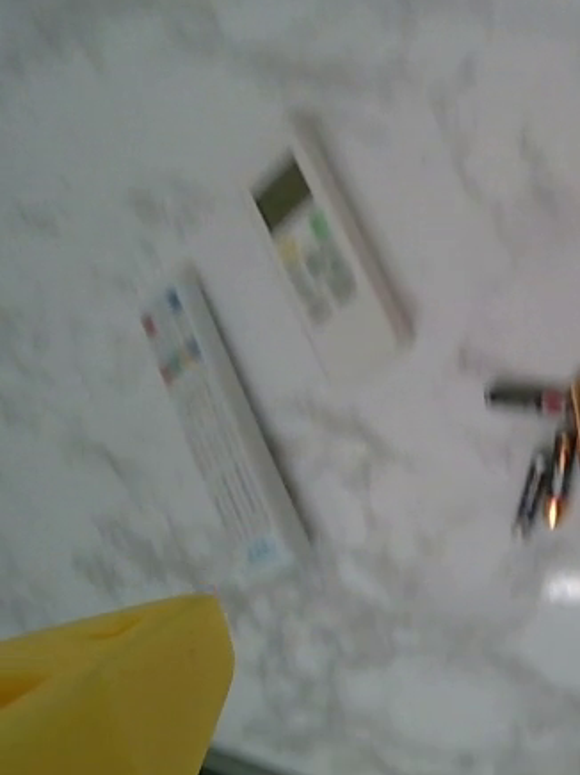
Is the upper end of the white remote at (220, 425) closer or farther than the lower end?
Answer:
farther
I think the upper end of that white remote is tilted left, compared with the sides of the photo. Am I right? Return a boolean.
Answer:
true
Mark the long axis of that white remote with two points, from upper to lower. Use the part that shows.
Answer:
(161, 274) and (279, 571)
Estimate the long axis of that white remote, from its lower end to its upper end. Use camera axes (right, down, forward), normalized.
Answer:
[-0.35, -0.90, 0.27]
